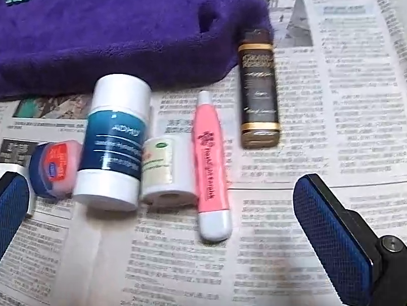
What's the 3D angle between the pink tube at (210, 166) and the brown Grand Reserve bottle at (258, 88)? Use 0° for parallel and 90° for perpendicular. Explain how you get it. Ends: upper (203, 90); lower (216, 241)
Axis, lower to upper (right, down, forward): (-0.08, -0.91, 0.41)
Other ends: upper (255, 29); lower (259, 148)
Other axis, lower to upper: (0.07, -0.94, 0.32)
Result: 10°
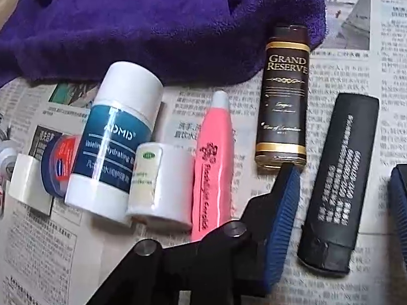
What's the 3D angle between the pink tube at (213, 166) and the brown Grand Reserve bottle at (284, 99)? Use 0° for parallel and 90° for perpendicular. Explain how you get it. Ends: upper (221, 90); lower (211, 243)
Axis, lower to upper (right, down, forward): (0.10, -0.91, 0.40)
Other ends: upper (290, 24); lower (280, 174)
Other axis, lower to upper: (0.14, -0.96, 0.25)
Result: 9°
